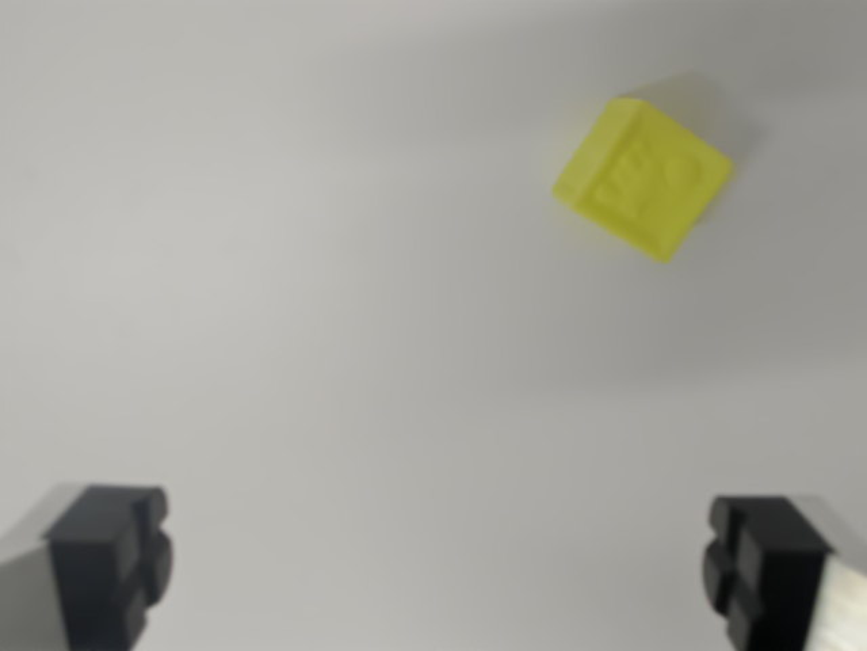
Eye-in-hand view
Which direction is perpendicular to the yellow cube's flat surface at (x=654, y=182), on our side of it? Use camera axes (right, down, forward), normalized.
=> (-0.01, 0.31, -0.95)
